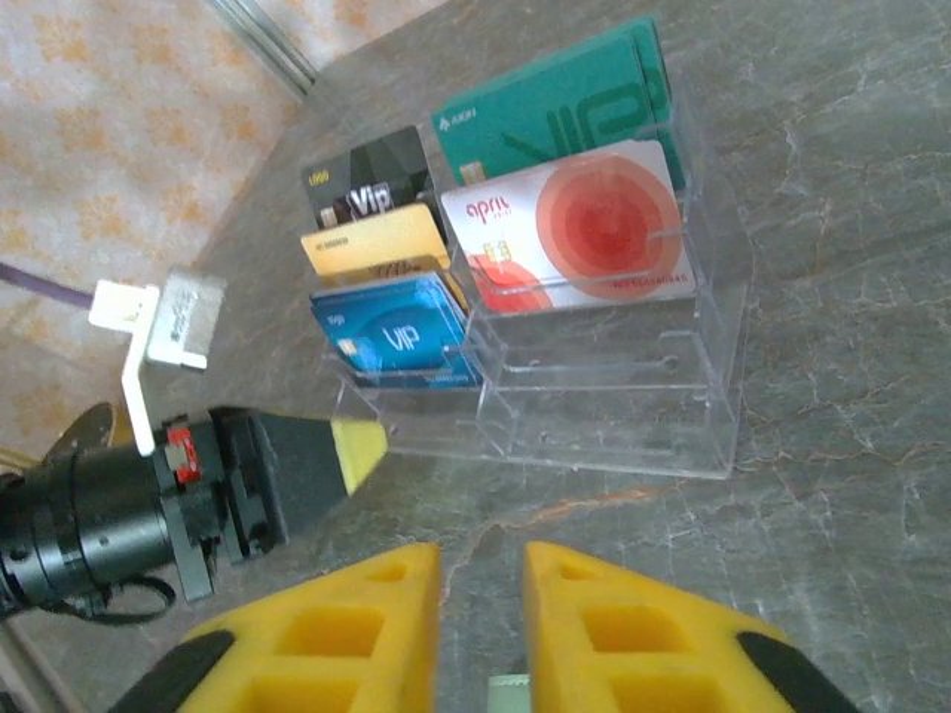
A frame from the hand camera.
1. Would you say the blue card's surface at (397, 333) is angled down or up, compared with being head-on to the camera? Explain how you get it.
Normal (right, down, forward): [-0.50, 0.57, -0.65]
Result: down
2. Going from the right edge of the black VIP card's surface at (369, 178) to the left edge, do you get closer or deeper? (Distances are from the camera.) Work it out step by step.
Normal (right, down, forward): [-0.58, 0.34, -0.74]
Result: deeper
